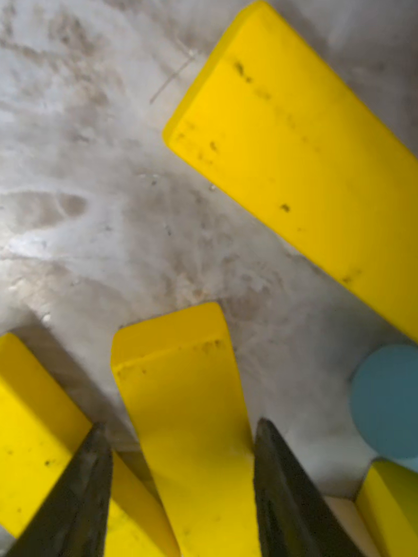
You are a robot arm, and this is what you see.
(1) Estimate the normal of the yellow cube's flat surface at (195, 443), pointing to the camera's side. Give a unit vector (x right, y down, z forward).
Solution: [0.16, 0.46, -0.88]
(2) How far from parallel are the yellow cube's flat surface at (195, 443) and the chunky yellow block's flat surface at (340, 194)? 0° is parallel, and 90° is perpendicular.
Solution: 1°
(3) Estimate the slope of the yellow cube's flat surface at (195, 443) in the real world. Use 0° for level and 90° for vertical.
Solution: 1°
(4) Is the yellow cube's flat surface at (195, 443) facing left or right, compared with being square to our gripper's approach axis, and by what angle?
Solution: right by 6°
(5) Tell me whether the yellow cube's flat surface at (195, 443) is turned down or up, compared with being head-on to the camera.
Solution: down
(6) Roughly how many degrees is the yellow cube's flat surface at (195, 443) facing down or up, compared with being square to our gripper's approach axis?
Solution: up by 5°
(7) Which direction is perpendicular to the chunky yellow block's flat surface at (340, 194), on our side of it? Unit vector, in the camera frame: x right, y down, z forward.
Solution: [0.18, 0.45, -0.88]
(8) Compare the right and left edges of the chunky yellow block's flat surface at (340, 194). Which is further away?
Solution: right
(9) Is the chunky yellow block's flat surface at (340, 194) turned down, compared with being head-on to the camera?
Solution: yes
